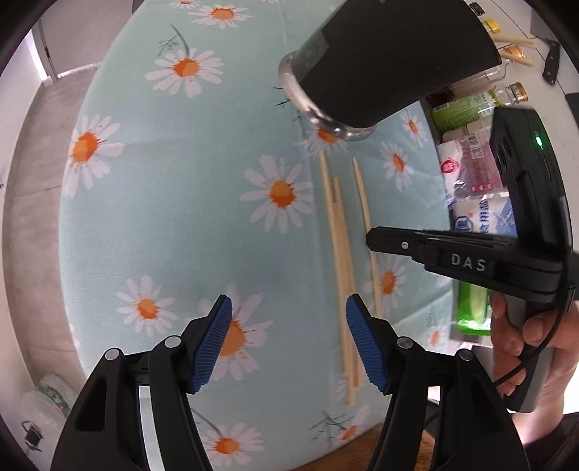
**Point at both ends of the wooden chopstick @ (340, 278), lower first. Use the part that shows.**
(348, 405) and (321, 150)

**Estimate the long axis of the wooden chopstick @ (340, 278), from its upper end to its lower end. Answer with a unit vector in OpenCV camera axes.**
(0.13, 0.99, -0.03)

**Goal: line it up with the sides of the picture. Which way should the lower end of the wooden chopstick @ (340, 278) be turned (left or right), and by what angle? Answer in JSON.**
{"turn": "left", "degrees": 6}

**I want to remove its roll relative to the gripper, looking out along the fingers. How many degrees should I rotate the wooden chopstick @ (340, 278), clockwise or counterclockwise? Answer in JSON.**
{"turn": "clockwise", "degrees": 8}

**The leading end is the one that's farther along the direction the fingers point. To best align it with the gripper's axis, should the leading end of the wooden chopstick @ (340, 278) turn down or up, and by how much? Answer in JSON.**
{"turn": "down", "degrees": 75}

